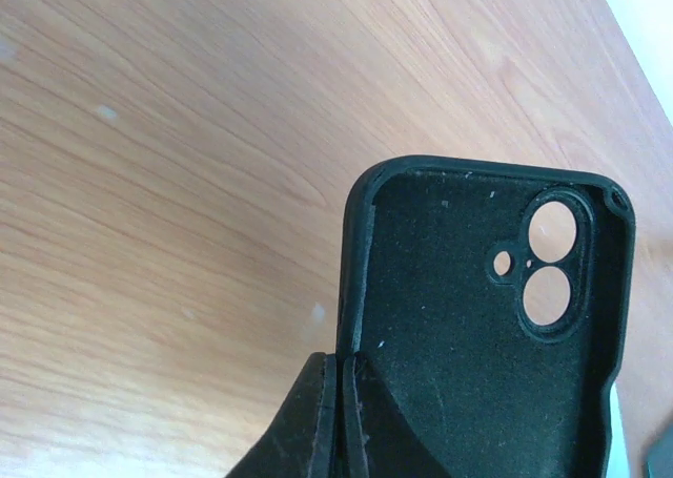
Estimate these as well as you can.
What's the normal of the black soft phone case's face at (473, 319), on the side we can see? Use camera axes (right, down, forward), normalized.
x=0.34, y=0.09, z=-0.93
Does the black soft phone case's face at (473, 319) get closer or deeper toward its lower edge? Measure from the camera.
deeper
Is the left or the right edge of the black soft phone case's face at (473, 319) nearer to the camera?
left
